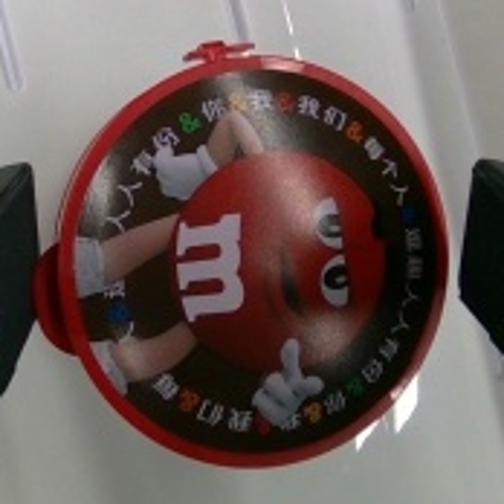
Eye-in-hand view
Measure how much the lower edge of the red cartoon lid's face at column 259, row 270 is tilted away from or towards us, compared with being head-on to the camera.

away from us by 9°

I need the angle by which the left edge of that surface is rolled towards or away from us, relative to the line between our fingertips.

towards us by 6°

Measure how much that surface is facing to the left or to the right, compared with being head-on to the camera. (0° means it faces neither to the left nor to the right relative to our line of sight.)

to the right by 12°

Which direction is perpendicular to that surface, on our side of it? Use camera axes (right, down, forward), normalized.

(0.19, 0.12, -0.97)

